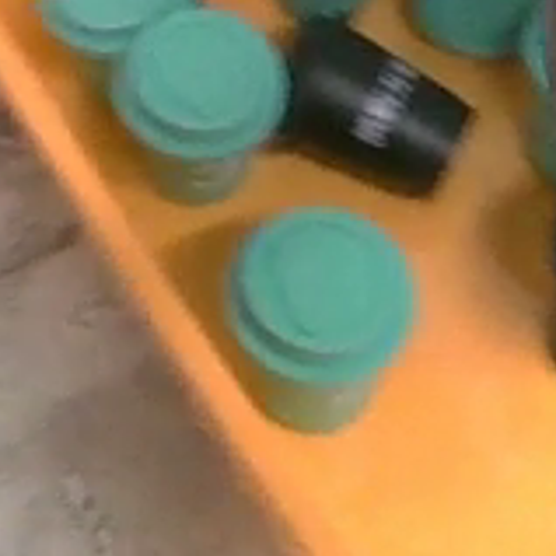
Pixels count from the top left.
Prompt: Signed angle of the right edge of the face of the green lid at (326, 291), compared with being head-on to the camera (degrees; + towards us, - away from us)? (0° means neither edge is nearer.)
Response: -6

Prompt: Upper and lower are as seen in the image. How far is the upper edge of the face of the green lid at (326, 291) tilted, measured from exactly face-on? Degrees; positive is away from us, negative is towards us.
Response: 29

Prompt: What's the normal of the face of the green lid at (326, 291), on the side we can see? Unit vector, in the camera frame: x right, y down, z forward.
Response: [0.07, -0.49, -0.87]

